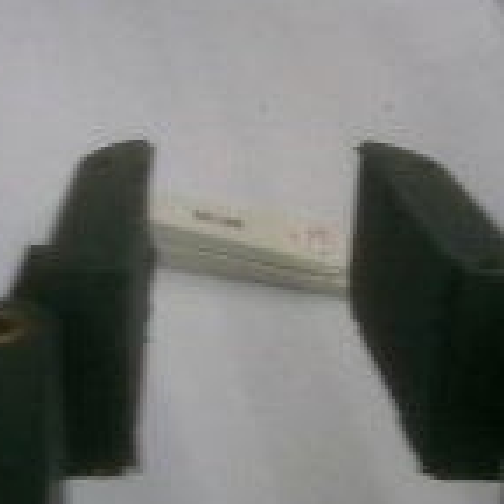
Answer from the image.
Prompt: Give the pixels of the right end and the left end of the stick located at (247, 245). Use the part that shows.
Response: (350, 263) and (147, 228)

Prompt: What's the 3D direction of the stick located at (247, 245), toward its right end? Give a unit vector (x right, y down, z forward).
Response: (0.98, 0.17, 0.12)

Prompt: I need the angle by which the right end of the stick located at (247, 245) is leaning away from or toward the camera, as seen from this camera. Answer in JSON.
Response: {"direction": "away", "degrees": 7}

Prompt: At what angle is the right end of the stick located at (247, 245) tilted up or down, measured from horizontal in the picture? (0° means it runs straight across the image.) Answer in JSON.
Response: {"direction": "down", "degrees": 10}

